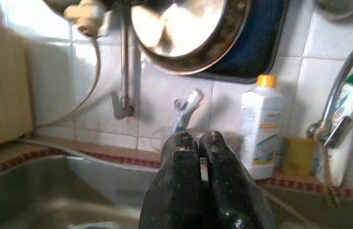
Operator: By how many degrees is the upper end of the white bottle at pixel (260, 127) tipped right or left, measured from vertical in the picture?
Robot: 5° right
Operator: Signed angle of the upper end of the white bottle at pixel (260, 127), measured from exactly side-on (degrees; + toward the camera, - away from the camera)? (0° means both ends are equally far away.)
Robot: 9
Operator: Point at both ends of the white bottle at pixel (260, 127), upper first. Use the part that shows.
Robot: (264, 75) and (256, 179)
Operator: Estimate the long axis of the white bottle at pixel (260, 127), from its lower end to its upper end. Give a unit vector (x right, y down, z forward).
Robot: (0.01, -0.99, -0.11)
